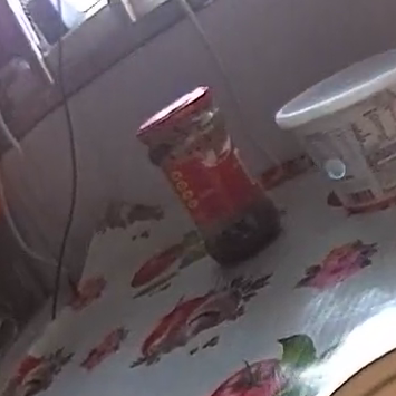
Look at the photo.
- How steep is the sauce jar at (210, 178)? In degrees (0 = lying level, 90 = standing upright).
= 89 degrees
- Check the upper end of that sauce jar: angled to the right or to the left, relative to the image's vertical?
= to the left
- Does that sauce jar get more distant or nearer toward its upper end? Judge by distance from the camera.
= nearer
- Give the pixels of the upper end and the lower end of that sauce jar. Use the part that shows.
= (167, 105) and (256, 252)
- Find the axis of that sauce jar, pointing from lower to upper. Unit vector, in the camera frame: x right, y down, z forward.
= [-0.54, -0.81, -0.22]
